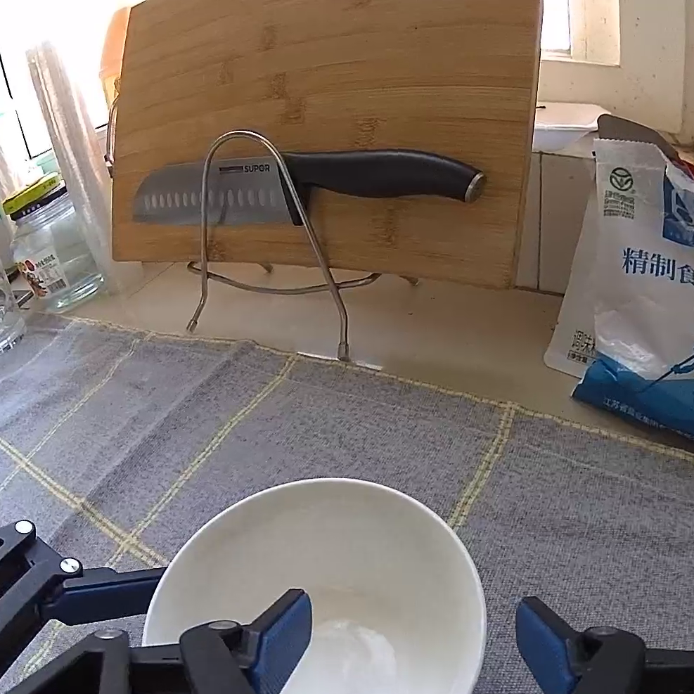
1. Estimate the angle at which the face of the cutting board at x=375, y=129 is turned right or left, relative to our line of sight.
left by 29 degrees
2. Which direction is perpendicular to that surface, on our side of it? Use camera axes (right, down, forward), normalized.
x=-0.52, y=0.19, z=-0.83
